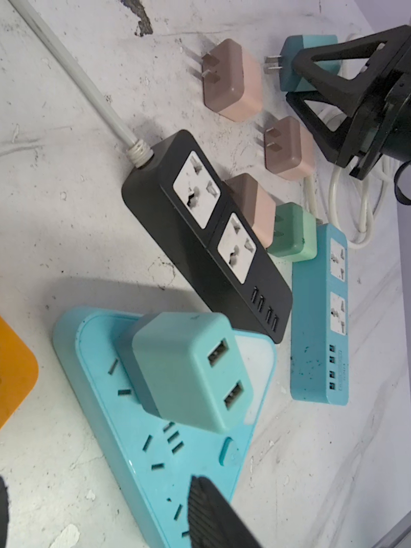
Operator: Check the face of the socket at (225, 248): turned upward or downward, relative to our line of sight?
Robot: Upward.
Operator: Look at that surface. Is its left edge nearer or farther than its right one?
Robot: Nearer.
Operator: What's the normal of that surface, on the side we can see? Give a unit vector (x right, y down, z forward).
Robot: [0.79, -0.13, -0.60]
